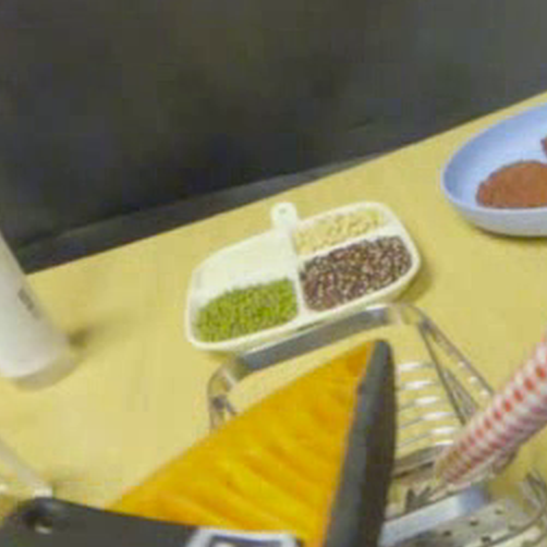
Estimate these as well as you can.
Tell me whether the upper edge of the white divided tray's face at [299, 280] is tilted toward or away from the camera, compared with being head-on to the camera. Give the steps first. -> Normal (right, down, forward): (-0.40, -0.79, -0.46)
Result: Away
